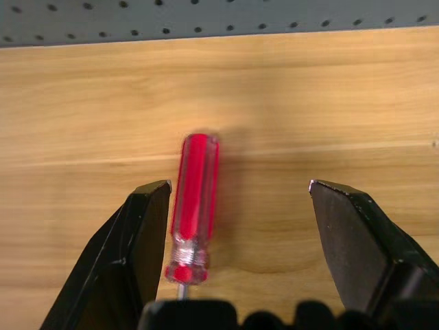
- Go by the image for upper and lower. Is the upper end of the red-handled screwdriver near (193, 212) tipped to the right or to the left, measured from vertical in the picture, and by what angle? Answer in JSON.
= {"direction": "right", "degrees": 6}
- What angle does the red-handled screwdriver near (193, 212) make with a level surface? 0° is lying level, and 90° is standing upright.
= 5°
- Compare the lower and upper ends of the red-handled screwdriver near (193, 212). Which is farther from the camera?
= the upper end
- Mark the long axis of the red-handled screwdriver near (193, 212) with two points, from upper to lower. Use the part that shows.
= (201, 133) and (183, 298)
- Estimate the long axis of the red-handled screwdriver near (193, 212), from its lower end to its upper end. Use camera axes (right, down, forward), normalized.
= [0.07, -0.90, 0.43]
